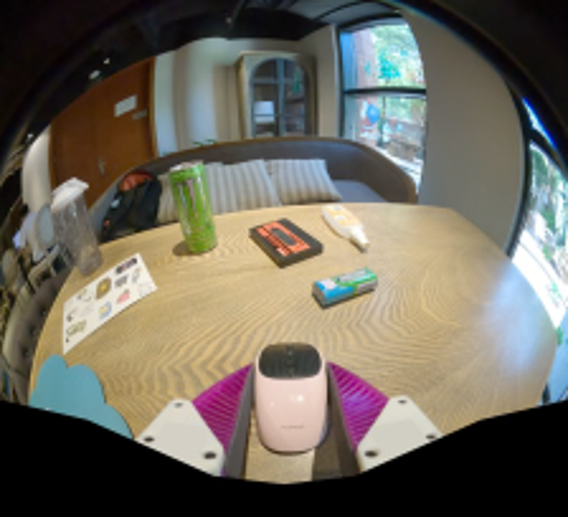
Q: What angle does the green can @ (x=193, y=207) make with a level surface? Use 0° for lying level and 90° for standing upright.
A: 90 degrees
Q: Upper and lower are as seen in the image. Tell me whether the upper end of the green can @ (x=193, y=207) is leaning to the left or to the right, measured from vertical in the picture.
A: left
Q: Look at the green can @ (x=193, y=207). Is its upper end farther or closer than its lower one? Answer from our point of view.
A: closer
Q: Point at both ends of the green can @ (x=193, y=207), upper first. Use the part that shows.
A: (x=184, y=163) and (x=204, y=252)
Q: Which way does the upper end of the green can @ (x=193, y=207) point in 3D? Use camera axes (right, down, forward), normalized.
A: x=-0.03, y=-0.82, z=-0.57
